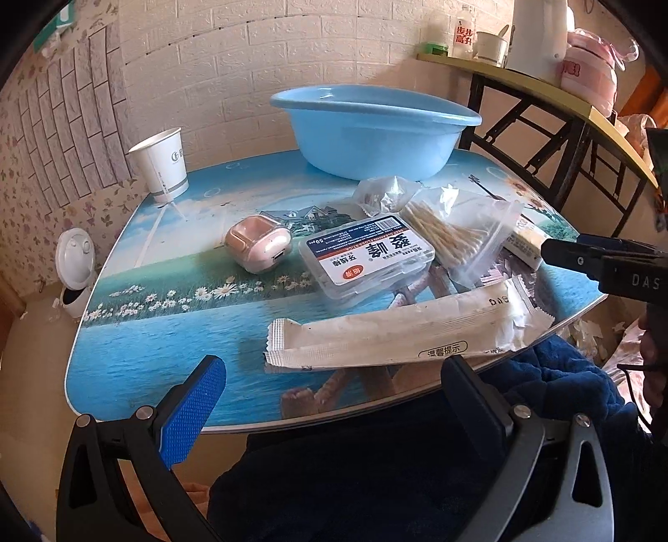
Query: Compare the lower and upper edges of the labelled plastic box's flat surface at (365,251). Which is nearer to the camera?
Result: Lower.
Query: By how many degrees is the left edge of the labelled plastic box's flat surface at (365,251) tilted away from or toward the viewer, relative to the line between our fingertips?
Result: Away by 1°.
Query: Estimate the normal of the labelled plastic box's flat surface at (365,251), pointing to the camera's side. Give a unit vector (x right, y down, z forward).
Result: x=0.00, y=-0.69, z=-0.72
